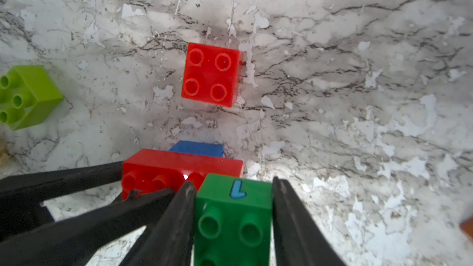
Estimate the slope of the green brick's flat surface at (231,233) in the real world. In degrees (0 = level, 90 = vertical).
3 degrees.

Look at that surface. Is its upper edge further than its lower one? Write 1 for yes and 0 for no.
0

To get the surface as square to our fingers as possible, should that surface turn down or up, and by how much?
Turn it down by 27 degrees.

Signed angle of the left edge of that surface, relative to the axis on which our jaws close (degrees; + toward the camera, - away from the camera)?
-7

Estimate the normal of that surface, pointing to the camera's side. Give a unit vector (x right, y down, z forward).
(-0.10, 0.24, -0.97)

